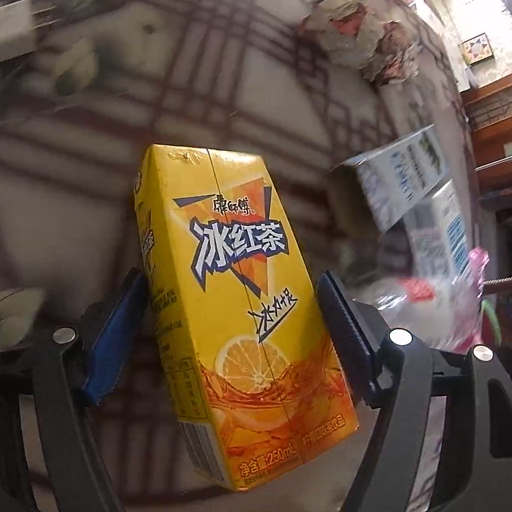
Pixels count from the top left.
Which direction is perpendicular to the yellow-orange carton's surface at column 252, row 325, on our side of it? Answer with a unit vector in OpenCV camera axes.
x=0.48, y=-0.34, z=-0.81
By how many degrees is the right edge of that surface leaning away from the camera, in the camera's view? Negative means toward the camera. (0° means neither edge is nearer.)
29
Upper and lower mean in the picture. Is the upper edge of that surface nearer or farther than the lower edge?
farther
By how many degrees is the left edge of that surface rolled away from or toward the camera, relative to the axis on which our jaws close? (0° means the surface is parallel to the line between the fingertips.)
toward the camera by 24 degrees
